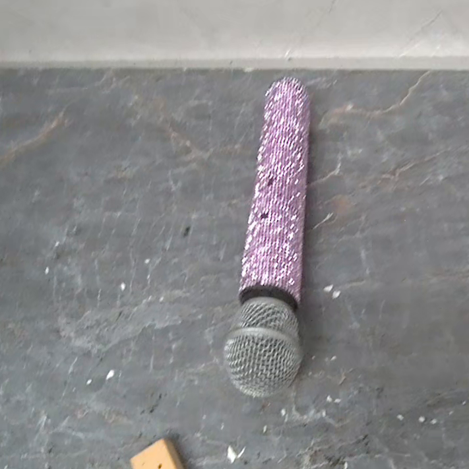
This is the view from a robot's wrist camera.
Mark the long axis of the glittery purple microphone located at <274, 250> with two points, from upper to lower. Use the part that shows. <294, 78> and <257, 396>
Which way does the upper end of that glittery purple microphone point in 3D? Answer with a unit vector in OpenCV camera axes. (0.15, -0.77, 0.63)
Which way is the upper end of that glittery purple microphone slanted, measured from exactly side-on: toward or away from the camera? away
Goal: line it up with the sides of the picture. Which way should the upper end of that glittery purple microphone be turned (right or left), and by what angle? turn it left by 7 degrees
